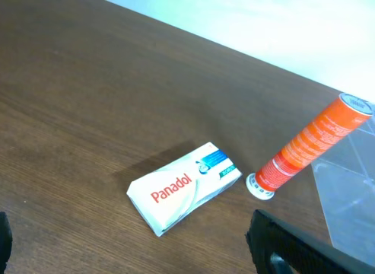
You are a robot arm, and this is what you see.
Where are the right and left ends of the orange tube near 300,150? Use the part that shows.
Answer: 361,99 and 250,192
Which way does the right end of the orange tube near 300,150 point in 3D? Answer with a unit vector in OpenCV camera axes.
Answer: (0.37, -0.64, -0.67)
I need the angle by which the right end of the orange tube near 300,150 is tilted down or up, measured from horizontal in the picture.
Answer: Up by 40 degrees.
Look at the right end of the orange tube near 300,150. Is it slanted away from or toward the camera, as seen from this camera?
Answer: Toward the camera.
